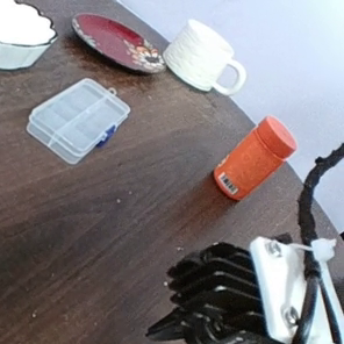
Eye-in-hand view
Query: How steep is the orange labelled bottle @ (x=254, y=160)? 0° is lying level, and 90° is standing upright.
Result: 90°
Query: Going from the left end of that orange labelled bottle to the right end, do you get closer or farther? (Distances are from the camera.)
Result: closer
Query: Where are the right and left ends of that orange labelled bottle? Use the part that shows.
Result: (x=286, y=128) and (x=222, y=191)
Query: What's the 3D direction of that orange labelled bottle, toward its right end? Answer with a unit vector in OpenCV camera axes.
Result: (0.57, -0.63, -0.53)
